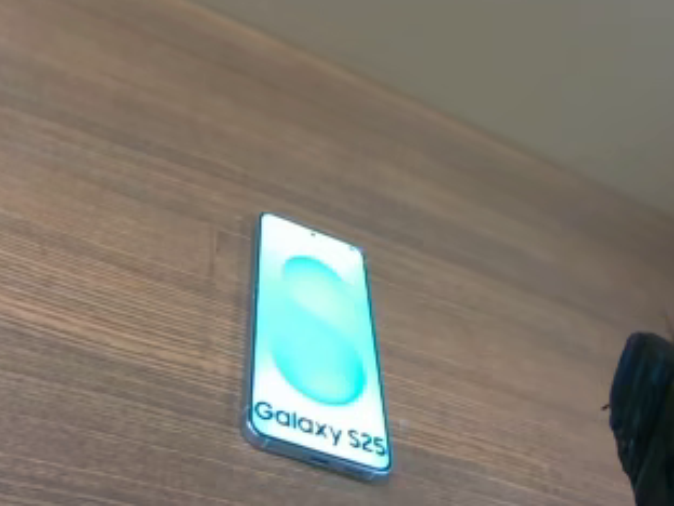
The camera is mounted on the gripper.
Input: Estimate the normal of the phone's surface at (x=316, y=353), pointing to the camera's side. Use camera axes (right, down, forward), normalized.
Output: (0.48, -0.67, -0.56)
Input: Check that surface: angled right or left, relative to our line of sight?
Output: Right
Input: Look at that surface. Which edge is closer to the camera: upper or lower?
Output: Lower
